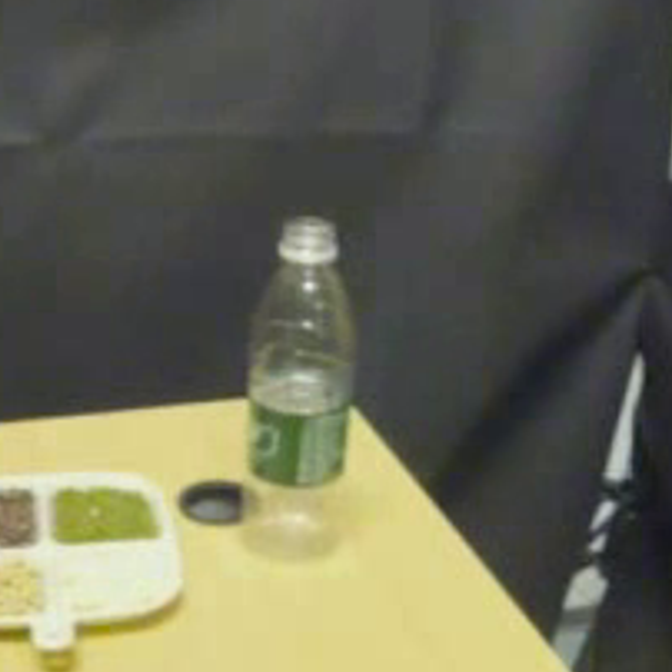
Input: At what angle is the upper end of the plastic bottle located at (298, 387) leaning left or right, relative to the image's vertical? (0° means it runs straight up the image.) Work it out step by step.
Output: Ends: upper (308, 217); lower (284, 557)
Result: Right by 4°
